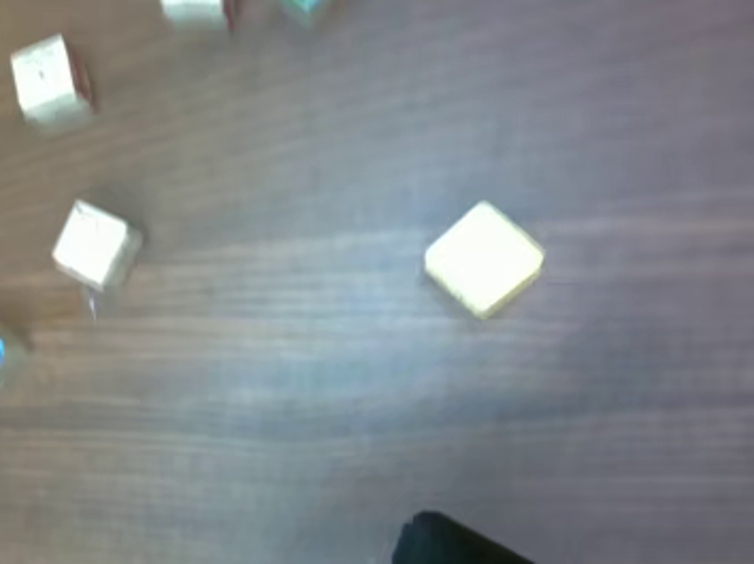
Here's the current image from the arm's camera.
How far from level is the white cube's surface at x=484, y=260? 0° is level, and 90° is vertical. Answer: 0°
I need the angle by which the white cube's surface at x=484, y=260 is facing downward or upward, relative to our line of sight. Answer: up by 9°
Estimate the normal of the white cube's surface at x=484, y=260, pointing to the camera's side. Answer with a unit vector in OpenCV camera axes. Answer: (-0.02, -0.12, -0.99)
